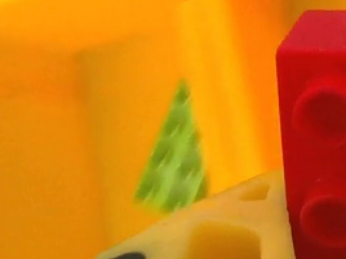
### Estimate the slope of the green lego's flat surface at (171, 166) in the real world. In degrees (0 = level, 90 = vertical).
12 deg

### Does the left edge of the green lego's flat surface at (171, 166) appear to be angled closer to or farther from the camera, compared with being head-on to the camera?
Farther from the camera

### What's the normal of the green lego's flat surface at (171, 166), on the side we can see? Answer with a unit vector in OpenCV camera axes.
x=-0.69, y=0.00, z=-0.73

